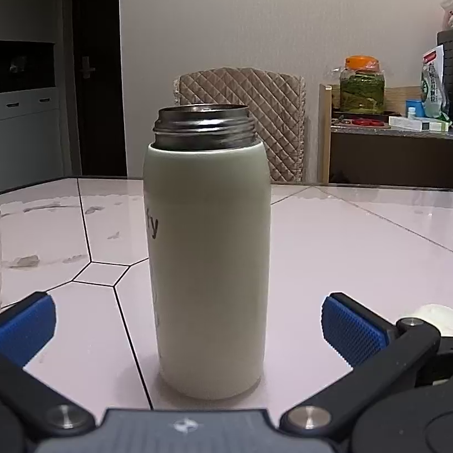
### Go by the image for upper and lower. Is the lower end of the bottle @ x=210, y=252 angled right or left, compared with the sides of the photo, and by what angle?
right by 1°

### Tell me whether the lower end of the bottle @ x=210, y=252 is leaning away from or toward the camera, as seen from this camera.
away

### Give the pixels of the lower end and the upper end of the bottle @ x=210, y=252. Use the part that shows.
x=212, y=401 and x=206, y=103

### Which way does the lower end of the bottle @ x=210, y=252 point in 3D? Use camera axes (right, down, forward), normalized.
x=0.01, y=0.95, z=0.32

